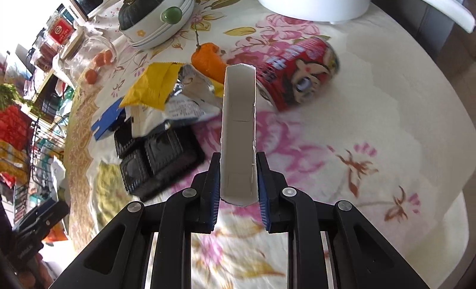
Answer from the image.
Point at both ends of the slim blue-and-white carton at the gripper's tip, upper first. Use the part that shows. (241,63) and (237,206)
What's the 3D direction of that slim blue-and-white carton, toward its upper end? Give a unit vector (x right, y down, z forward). [0.03, -0.97, 0.24]
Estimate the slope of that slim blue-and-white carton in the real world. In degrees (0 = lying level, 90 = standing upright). 2 degrees.
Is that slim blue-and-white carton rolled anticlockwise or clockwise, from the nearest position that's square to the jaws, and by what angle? 2 degrees clockwise.
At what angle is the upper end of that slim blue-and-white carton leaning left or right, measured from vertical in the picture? 2 degrees right.
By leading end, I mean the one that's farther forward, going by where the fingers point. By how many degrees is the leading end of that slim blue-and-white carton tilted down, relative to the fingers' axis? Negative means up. -51
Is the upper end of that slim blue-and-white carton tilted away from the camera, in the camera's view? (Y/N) Y
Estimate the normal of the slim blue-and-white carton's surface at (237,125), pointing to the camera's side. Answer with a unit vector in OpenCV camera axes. [0.09, -0.23, -0.97]
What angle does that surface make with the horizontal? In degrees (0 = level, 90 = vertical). 21 degrees.
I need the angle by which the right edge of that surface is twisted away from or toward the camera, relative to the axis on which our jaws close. 5 degrees away.
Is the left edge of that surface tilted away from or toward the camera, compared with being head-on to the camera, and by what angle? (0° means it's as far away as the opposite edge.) 5 degrees toward.
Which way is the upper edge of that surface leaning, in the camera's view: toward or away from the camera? Away.
